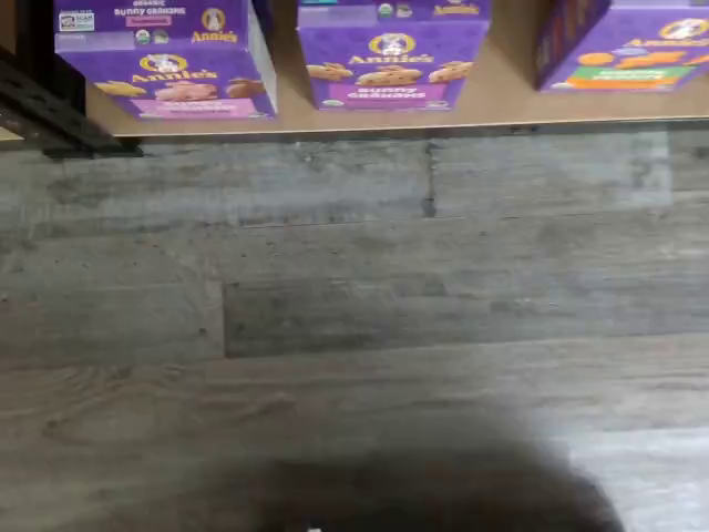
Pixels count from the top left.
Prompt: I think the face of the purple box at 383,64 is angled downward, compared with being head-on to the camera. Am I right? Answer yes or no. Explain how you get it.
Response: Normal (right, down, forward): [0.01, 1.00, -0.09]
Result: yes

